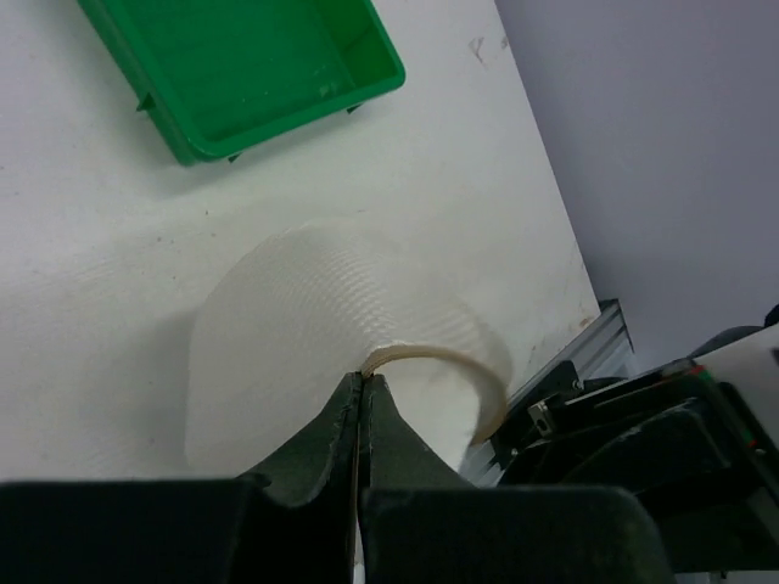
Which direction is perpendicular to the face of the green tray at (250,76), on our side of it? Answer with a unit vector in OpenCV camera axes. [0.62, -0.16, -0.77]
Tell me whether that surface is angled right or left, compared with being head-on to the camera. Right
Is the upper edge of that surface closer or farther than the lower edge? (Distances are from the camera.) Farther
